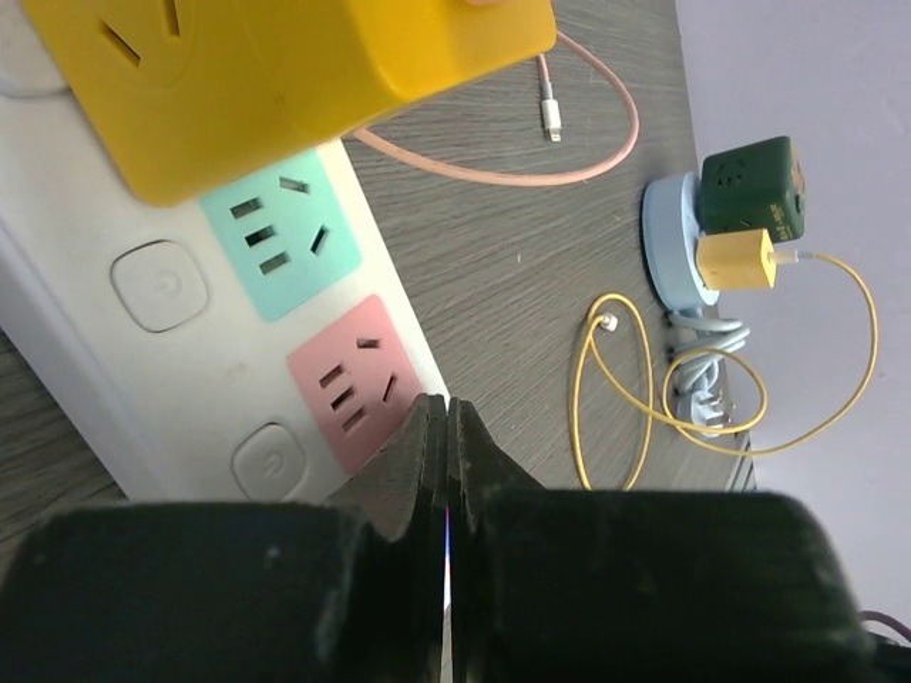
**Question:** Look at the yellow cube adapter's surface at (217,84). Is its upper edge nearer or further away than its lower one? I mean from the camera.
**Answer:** nearer

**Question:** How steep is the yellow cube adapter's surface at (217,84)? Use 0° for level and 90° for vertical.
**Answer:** 88 degrees

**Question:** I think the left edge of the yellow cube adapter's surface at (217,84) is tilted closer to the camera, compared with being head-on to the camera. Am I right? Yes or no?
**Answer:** no

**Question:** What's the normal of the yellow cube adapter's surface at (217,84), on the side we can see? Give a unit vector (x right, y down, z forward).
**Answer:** [-0.45, 0.52, -0.72]

